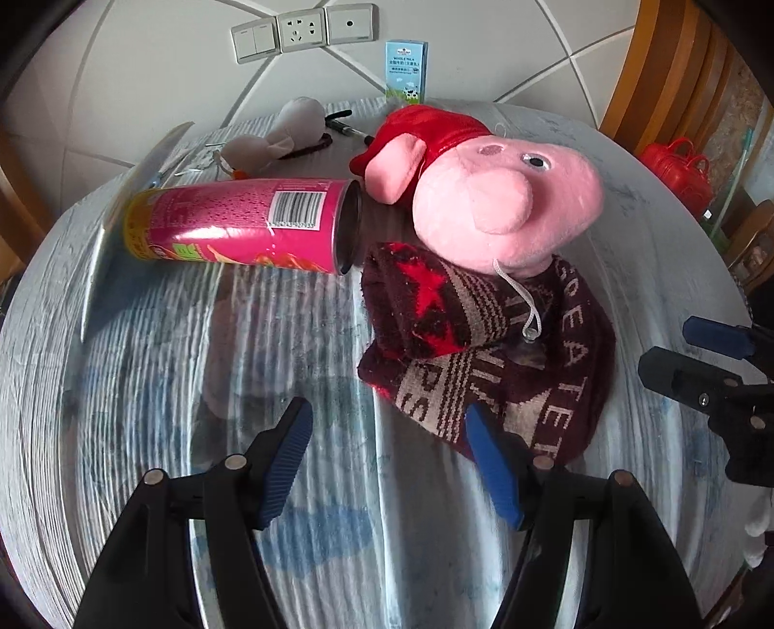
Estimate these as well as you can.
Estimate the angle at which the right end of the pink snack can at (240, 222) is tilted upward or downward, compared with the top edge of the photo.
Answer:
1 degree down
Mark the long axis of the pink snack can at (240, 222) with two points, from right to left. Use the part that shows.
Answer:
(358, 230) and (123, 226)
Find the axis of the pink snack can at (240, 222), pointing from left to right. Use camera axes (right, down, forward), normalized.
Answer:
x=0.99, y=0.15, z=-0.07
